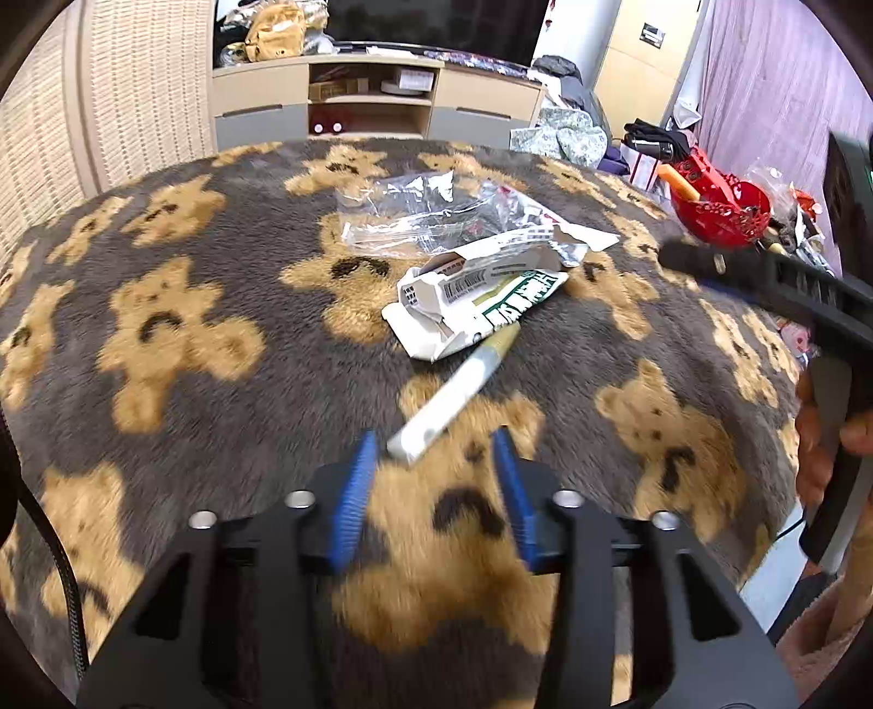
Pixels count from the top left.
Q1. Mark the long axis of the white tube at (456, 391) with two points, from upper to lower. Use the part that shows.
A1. (517, 321) and (395, 460)

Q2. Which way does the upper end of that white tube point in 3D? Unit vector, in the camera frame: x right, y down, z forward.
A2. (0.58, -0.57, 0.58)

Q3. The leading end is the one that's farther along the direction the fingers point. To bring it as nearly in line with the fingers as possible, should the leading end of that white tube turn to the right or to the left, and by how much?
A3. turn it 40 degrees left

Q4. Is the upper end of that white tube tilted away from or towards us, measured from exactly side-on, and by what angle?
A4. 36 degrees away

